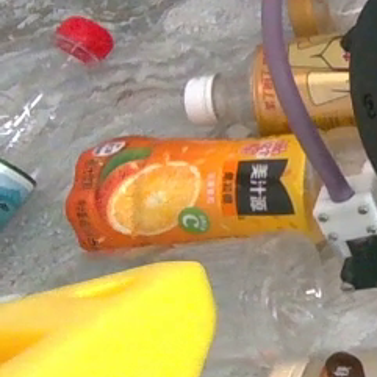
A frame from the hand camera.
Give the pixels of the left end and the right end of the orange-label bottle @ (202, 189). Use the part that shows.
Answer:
(66, 202) and (317, 178)
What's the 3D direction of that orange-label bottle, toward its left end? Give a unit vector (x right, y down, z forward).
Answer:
(-0.89, 0.05, 0.45)
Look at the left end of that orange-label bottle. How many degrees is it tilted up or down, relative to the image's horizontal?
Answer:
Down by 5°
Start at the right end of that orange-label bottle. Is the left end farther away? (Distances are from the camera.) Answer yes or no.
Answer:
Yes
